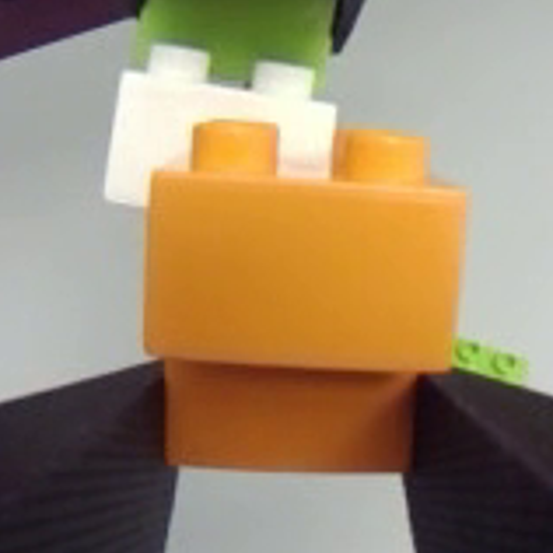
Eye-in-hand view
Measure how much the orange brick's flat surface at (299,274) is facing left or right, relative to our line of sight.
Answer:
3 degrees right
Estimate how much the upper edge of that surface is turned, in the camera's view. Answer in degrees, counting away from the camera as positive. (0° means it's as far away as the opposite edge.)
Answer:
-11
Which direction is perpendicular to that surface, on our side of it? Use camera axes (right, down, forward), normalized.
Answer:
(0.03, 0.19, -0.98)
